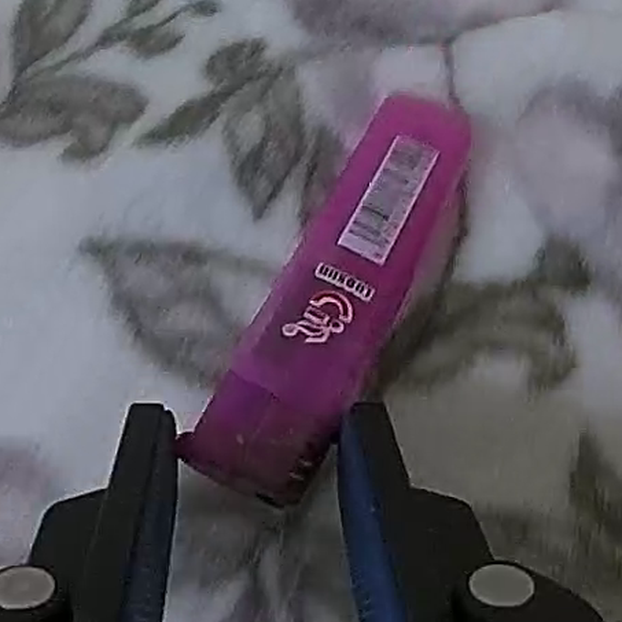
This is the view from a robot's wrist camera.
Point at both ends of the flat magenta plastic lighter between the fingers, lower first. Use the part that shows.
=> (232, 491) and (446, 100)
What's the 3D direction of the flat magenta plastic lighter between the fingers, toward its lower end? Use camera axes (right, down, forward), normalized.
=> [-0.45, 0.81, -0.38]
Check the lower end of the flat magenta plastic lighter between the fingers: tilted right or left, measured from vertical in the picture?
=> Left
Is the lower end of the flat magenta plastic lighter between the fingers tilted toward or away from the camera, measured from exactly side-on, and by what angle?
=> 26 degrees toward
